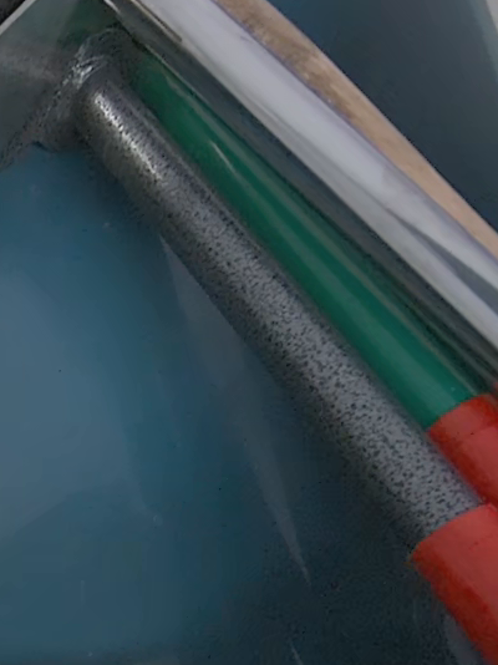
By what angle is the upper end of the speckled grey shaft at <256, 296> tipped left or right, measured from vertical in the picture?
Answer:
40° left
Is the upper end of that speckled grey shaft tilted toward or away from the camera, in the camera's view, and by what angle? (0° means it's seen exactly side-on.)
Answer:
24° away
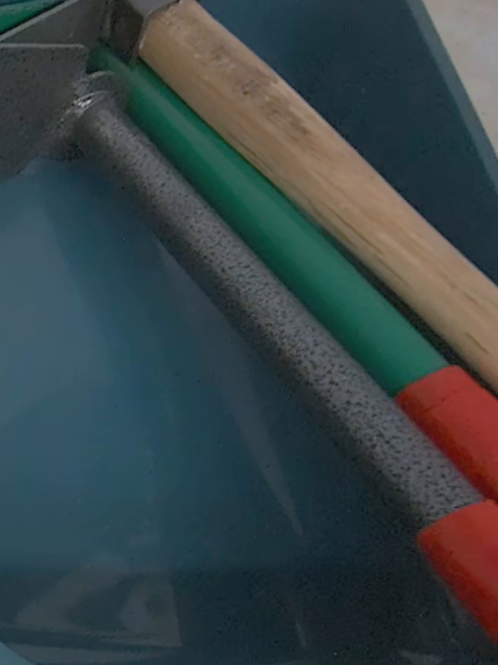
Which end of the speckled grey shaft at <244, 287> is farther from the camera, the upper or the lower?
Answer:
Upper
